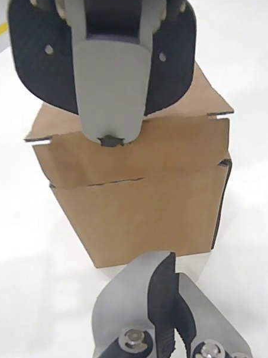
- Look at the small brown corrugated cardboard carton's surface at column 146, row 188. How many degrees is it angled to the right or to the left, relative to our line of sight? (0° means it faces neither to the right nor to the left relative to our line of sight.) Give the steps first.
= Normal (right, down, forward): [0.07, 0.60, -0.80]
Result: 7 degrees right
